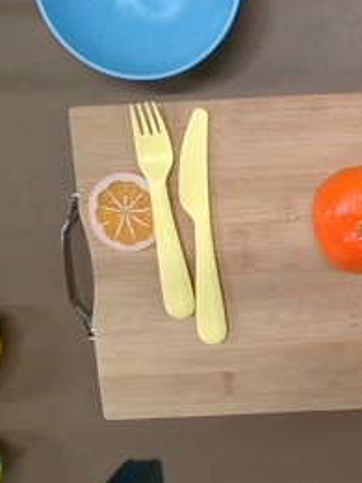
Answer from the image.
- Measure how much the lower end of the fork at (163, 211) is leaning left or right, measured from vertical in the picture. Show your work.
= Ends: lower (179, 318); upper (146, 103)
Result: 9° right
